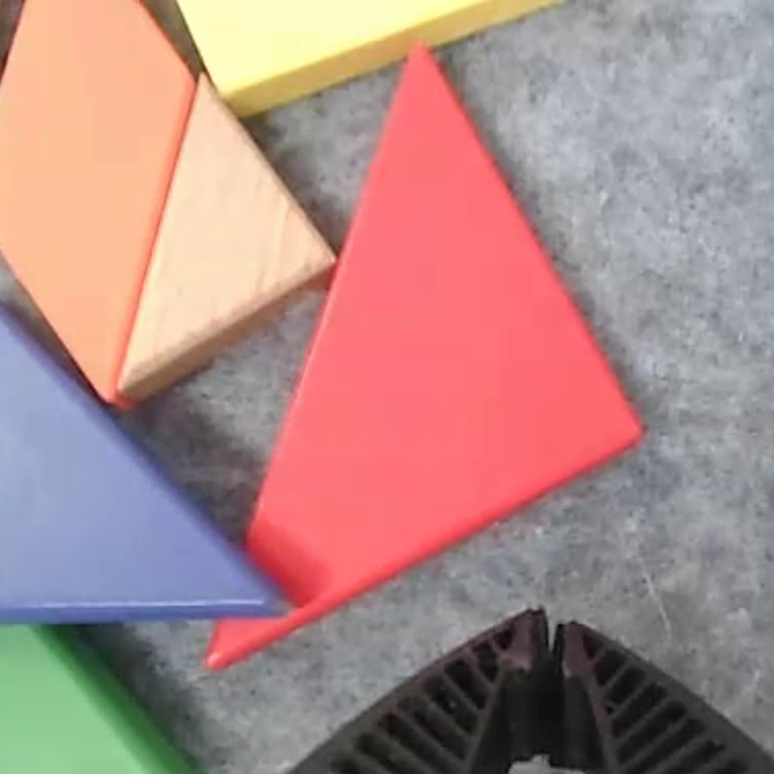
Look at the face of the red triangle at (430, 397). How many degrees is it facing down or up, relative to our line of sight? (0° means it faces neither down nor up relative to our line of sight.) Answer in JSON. {"direction": "up", "degrees": 9}
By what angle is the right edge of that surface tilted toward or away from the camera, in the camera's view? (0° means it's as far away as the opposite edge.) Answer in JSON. {"direction": "toward", "degrees": 7}
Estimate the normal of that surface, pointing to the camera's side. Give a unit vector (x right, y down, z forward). (-0.16, -0.17, -0.97)
